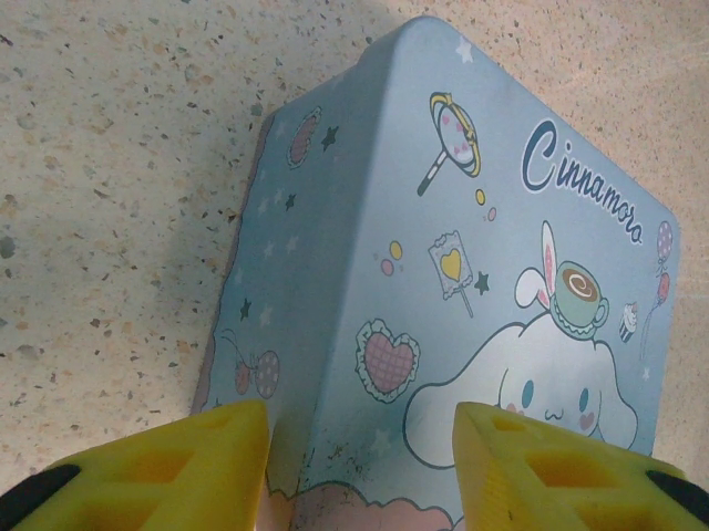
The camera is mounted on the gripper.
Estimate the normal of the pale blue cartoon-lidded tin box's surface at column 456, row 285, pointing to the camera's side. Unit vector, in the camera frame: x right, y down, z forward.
x=0.56, y=0.02, z=-0.83
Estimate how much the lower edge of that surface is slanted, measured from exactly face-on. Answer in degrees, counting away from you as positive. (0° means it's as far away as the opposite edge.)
4
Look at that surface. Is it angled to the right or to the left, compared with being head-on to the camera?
to the right
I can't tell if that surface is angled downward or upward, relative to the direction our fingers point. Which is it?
upward
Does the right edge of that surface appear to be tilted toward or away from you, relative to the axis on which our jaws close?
away from me
